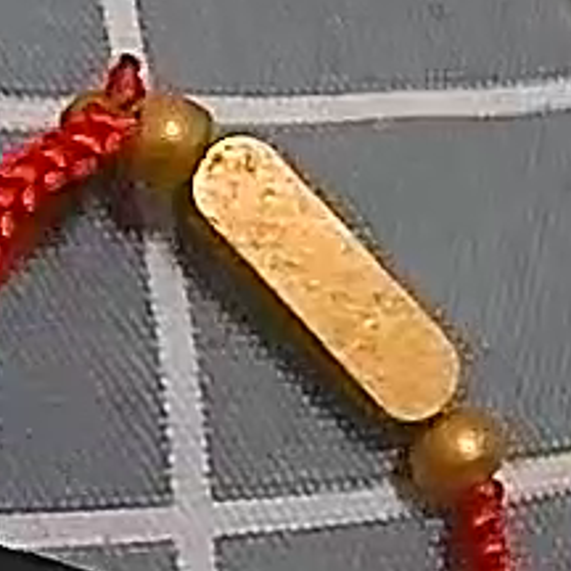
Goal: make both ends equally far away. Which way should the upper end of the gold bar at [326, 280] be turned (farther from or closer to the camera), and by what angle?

0°.

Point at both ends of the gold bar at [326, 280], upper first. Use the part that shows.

[208, 150] and [442, 411]

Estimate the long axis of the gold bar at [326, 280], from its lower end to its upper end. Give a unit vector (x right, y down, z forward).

[-0.67, -0.74, 0.02]

